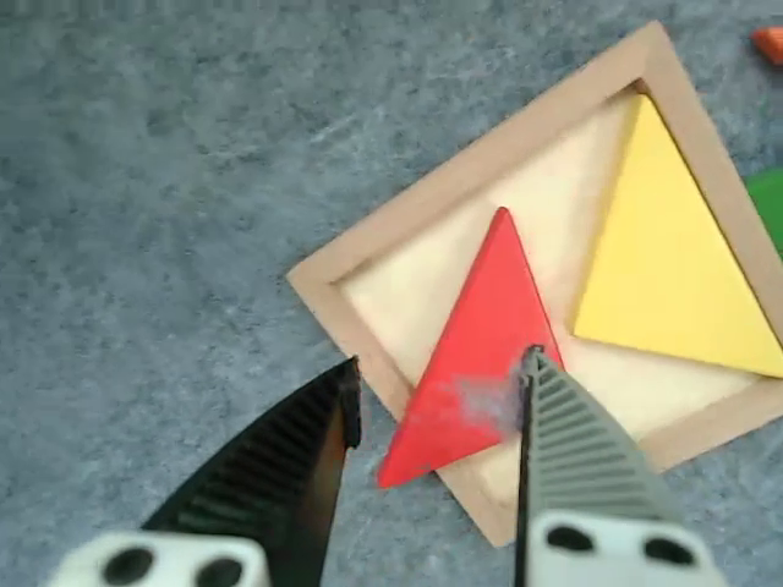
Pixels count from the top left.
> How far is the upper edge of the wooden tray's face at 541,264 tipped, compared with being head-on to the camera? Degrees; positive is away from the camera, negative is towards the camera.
-16
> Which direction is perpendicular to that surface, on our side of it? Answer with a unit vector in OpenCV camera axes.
[-0.07, 0.32, -0.94]
